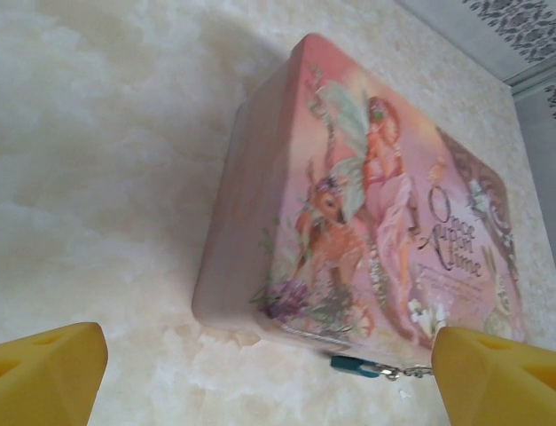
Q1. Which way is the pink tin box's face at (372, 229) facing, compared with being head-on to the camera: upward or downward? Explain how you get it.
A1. Normal (right, down, forward): [0.58, -0.25, -0.77]
Result: Upward.

